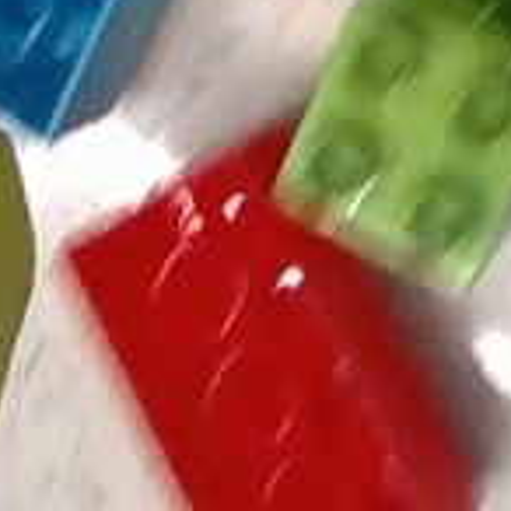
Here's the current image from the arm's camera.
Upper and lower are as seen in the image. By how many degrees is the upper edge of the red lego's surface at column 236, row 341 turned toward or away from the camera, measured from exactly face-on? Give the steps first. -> Normal (right, down, forward): x=-0.31, y=0.24, z=-0.92
Result: 18° toward the camera
